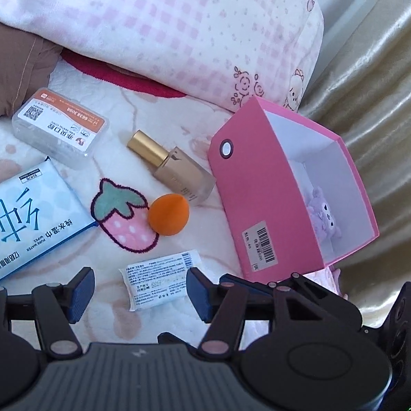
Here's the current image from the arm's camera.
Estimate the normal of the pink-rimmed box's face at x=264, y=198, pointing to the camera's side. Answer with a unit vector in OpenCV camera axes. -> x=-0.78, y=0.02, z=-0.62
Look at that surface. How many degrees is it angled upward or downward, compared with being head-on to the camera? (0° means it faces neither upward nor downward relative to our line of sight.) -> 0°
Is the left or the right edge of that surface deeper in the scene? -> left
